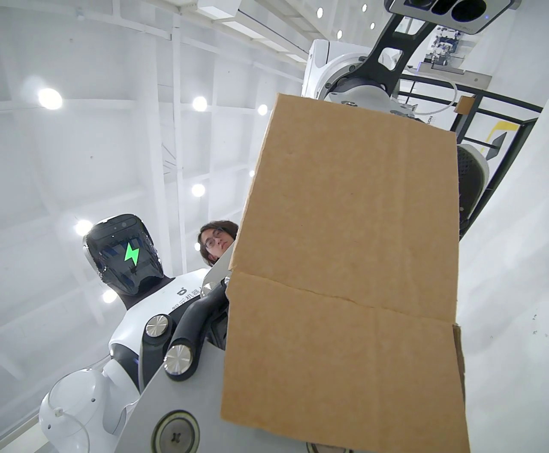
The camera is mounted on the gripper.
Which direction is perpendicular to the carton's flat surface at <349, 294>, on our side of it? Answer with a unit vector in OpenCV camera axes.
x=-0.01, y=-0.33, z=-0.94

